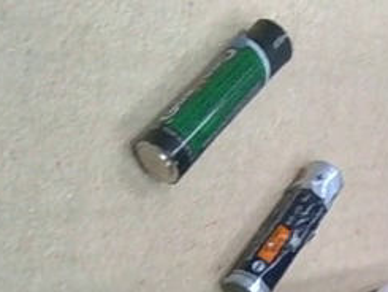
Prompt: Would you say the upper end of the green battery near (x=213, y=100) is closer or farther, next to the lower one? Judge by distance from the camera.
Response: farther

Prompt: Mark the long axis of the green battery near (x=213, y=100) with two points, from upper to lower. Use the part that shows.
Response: (x=282, y=28) and (x=146, y=171)

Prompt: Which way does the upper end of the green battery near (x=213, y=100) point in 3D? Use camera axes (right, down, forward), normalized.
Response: x=0.57, y=-0.60, z=0.55

